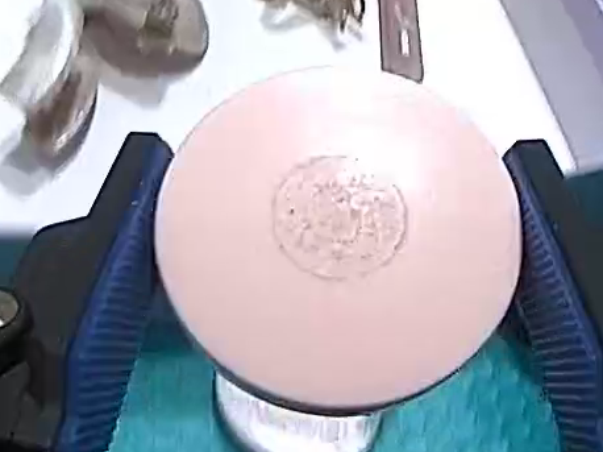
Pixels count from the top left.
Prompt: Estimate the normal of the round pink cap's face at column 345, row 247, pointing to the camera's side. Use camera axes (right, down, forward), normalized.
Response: (0.00, -0.35, -0.94)

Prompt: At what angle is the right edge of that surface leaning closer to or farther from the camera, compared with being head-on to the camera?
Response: 3 degrees farther from the camera

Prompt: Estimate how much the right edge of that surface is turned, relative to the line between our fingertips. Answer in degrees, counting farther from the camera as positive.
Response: 1

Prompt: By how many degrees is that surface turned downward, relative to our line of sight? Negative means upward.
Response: -19

